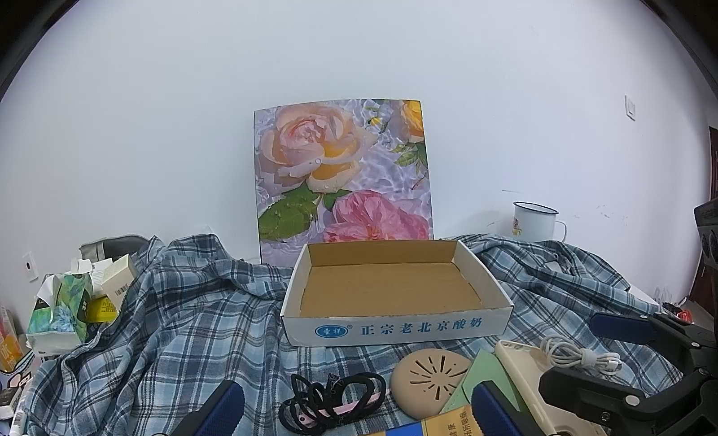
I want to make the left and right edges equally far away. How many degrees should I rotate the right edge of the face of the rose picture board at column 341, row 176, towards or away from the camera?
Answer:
Turn it 1° towards the camera.
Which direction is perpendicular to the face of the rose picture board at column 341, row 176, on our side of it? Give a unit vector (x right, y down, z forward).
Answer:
x=0.09, y=-0.07, z=-0.99
